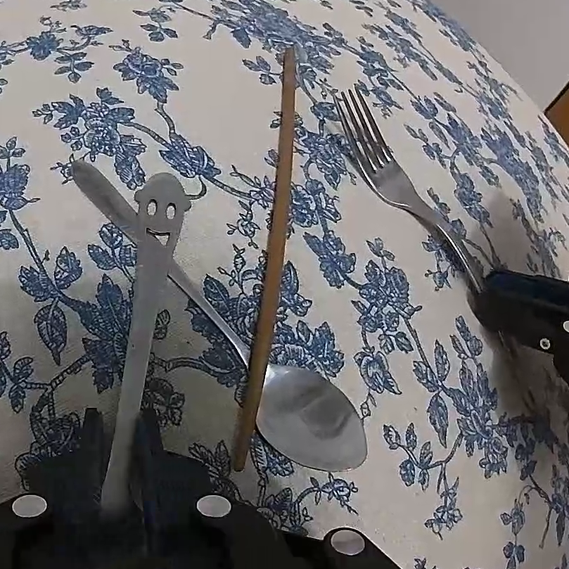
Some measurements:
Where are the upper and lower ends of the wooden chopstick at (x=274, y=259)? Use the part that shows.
(x=289, y=47) and (x=235, y=470)

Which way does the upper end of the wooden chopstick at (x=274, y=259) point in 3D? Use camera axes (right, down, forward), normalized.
(0.12, -0.88, 0.46)

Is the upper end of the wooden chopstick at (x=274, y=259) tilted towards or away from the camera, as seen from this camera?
Away

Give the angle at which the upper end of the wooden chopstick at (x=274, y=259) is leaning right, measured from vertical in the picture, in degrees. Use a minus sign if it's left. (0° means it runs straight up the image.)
7

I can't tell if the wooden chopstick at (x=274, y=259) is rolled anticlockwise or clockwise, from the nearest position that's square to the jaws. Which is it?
Clockwise

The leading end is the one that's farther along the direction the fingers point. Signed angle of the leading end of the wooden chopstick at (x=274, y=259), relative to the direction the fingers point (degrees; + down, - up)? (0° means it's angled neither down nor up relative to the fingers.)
-55

